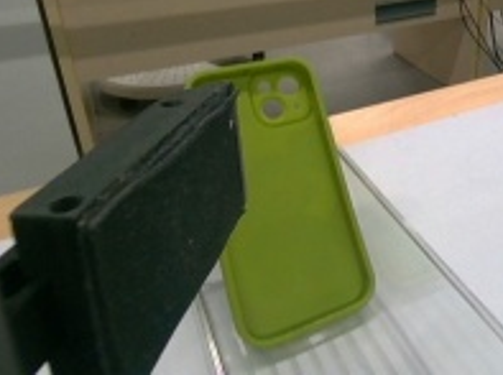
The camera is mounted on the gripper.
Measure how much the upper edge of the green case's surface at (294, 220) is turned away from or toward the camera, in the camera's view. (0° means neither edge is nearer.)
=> Away from the camera by 6 degrees.
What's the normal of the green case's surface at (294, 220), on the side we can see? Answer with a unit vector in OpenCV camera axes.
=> [0.05, -0.16, -0.99]
